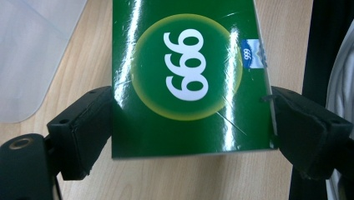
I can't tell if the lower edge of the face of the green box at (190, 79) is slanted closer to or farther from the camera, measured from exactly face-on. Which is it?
closer to the camera
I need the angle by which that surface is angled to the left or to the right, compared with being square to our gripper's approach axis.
to the left by 1°
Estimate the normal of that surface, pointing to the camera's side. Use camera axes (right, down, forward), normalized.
[-0.02, -0.15, -0.99]
